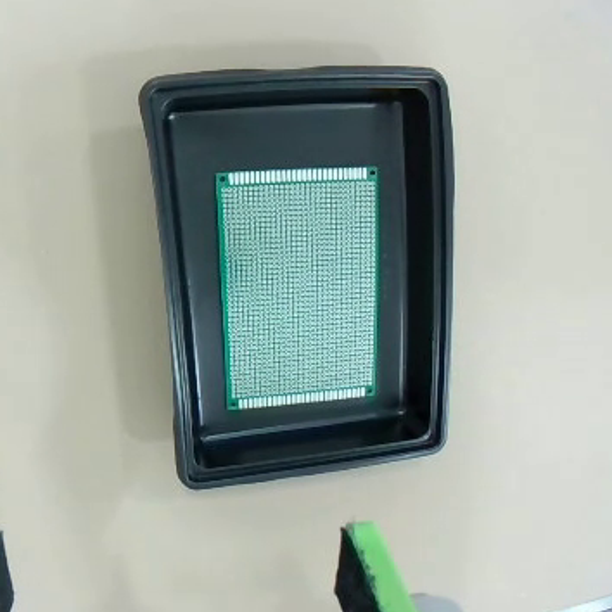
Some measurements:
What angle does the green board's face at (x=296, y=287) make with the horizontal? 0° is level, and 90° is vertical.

0 degrees

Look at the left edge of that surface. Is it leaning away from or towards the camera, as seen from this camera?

towards the camera

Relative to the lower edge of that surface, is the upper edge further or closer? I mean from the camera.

closer

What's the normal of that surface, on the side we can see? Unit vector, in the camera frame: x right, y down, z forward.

[0.25, 0.24, -0.94]

